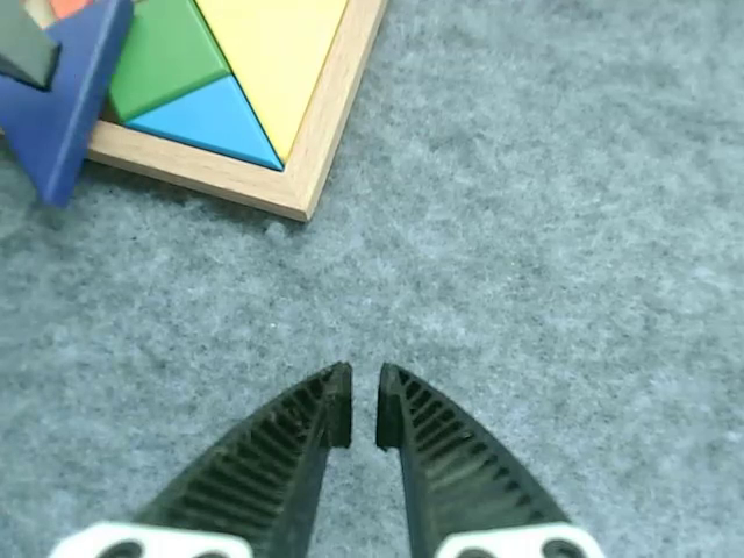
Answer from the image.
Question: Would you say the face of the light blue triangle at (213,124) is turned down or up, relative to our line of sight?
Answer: Up

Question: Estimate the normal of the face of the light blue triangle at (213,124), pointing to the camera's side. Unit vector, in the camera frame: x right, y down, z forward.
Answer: x=0.00, y=-0.23, z=-0.97

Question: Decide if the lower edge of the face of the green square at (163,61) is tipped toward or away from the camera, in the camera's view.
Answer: Toward

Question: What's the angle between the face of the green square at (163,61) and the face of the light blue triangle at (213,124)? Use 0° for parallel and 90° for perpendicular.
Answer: 1°

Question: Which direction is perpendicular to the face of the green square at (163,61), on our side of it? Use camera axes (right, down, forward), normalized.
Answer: x=0.01, y=-0.21, z=-0.98

